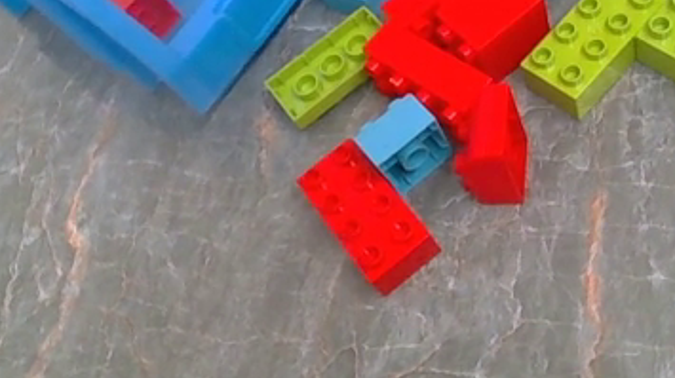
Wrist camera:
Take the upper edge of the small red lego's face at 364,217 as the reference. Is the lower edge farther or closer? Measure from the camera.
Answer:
Closer
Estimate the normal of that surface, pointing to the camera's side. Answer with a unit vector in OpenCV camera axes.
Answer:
(-0.38, -0.38, -0.84)
